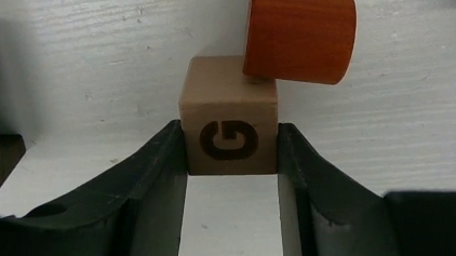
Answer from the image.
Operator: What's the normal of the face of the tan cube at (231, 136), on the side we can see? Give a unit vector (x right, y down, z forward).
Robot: [-0.03, 0.62, -0.78]
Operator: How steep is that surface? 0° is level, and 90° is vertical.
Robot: 4°
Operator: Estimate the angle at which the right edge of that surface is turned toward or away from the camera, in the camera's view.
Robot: Toward the camera by 2°
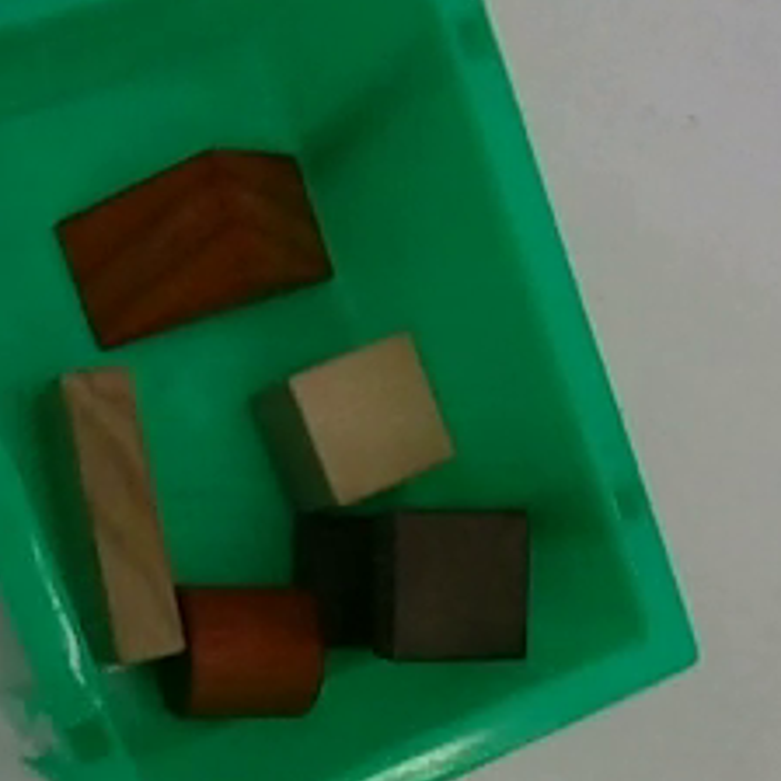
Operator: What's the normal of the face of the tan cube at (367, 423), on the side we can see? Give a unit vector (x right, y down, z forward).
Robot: [0.37, -0.15, -0.92]
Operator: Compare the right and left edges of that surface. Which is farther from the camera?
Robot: The right edge
